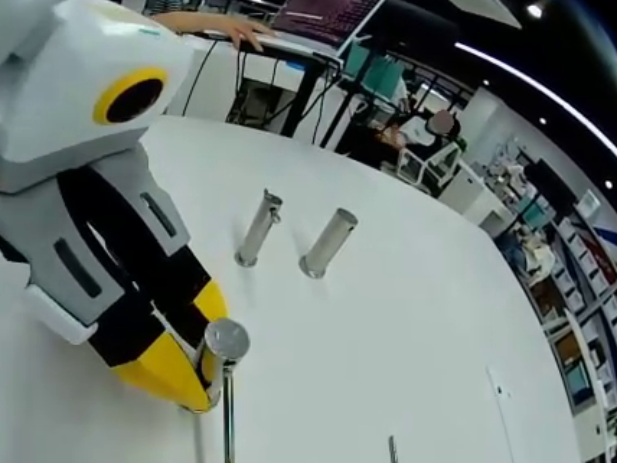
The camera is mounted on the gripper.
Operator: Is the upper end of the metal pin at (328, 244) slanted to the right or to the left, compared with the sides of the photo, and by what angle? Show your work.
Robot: Ends: upper (350, 213); lower (306, 274)
Result: 35° to the right
